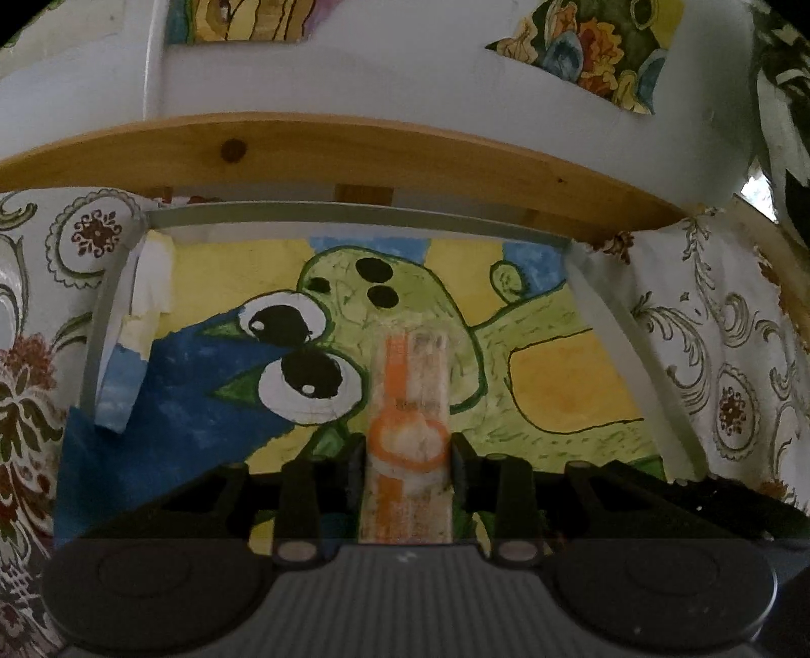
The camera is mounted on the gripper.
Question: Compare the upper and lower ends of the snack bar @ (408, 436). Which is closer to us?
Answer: Lower.

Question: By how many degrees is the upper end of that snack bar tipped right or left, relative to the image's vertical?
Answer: Right by 4°.

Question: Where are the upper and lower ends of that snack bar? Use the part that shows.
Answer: (415, 326) and (400, 546)

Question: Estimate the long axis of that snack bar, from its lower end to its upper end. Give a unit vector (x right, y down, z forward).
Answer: (0.07, -0.84, 0.55)

